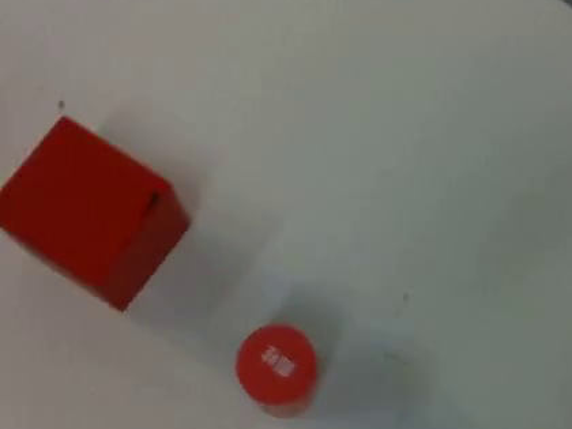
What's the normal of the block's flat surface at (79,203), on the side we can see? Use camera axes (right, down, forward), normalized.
x=-0.03, y=-0.30, z=-0.95
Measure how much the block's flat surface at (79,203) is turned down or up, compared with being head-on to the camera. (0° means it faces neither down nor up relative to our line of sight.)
up by 18 deg
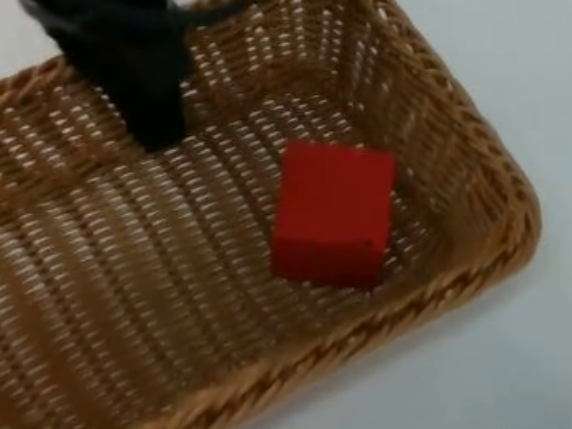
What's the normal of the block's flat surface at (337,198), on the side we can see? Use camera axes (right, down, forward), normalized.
x=-0.06, y=-0.43, z=-0.90
